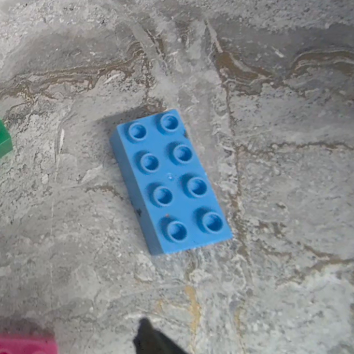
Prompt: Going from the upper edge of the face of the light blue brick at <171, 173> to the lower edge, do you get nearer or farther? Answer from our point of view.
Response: nearer

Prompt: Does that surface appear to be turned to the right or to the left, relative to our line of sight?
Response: right

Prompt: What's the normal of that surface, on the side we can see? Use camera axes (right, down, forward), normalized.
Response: x=0.31, y=-0.26, z=-0.91

